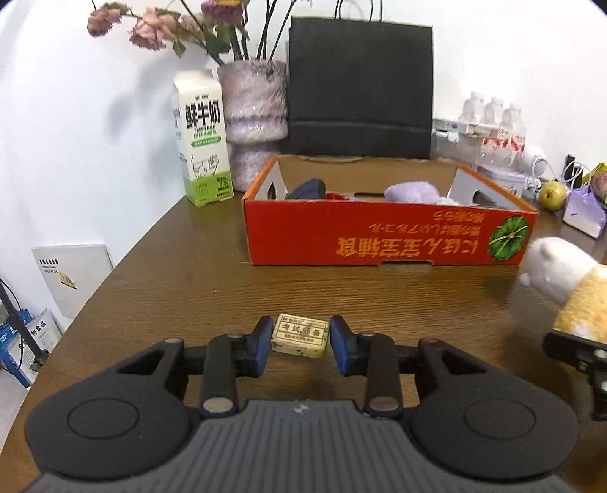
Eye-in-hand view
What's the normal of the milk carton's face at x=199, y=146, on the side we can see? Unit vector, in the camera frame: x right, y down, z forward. [0.58, 0.37, -0.73]
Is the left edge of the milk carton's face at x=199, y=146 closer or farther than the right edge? Closer
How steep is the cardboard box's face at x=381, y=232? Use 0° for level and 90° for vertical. 87°
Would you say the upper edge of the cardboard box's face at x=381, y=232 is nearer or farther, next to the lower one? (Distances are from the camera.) Nearer
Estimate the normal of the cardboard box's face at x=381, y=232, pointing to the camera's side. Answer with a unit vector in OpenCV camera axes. [-0.03, 0.53, -0.85]
